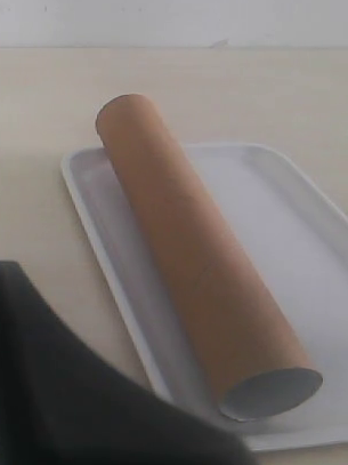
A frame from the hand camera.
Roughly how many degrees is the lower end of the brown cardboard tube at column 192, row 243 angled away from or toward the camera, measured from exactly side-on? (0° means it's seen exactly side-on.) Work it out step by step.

Ends: lower column 284, row 411; upper column 114, row 99
Axis, upper to lower (right, down, forward): x=0.33, y=0.70, z=-0.63
Result: 41 degrees toward.

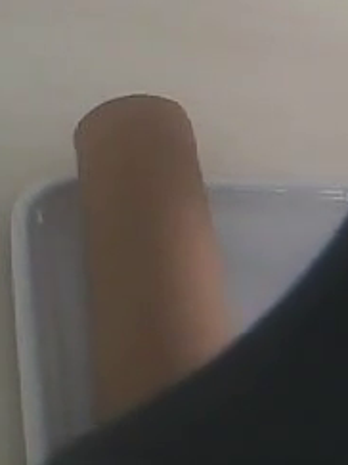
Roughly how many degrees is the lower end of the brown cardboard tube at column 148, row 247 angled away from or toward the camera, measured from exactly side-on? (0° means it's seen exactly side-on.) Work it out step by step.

Ends: lower column 167, row 408; upper column 131, row 96
Axis, upper to lower (right, down, forward): x=0.14, y=0.80, z=-0.59
Result: 36 degrees toward.

